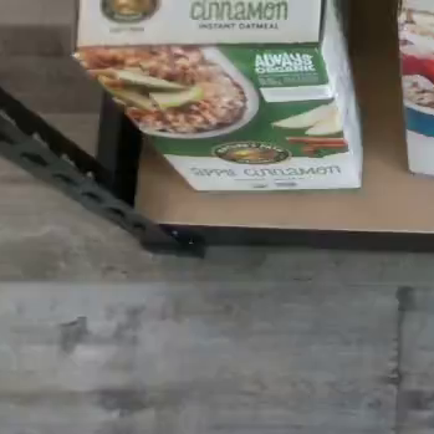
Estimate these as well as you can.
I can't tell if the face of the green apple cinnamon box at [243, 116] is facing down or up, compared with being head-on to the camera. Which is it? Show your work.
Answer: Normal (right, down, forward): x=-0.05, y=0.95, z=-0.31
Result: down
